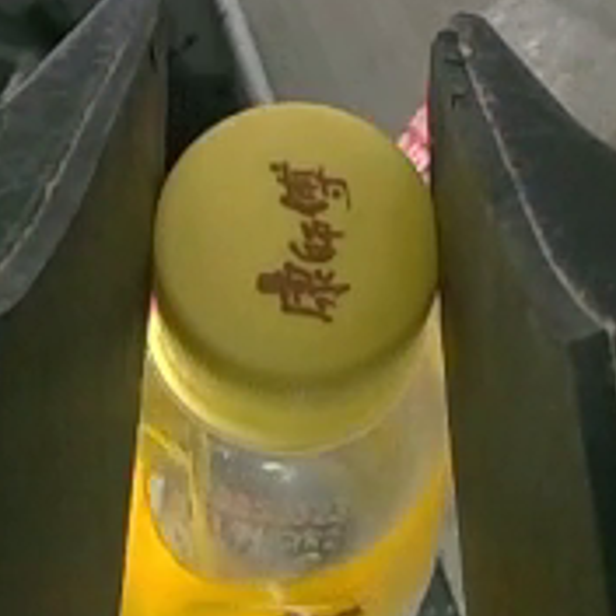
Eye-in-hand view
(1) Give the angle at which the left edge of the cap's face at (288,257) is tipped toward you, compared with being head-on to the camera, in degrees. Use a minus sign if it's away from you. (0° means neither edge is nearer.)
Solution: 0
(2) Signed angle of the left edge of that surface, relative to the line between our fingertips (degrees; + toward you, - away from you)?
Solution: 1
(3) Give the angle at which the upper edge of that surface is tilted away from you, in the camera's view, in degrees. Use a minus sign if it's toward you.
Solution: 20
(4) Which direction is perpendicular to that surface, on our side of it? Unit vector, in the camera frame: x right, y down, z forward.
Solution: (0.01, -0.31, -0.95)
